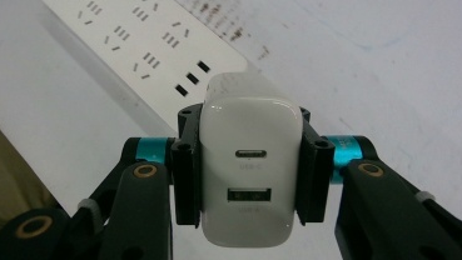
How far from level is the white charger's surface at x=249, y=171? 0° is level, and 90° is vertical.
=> 27 degrees
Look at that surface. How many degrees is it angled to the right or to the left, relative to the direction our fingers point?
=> 1 degree to the left
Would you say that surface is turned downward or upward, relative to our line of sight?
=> Downward
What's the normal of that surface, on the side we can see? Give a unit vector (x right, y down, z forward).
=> [0.05, 0.34, -0.94]
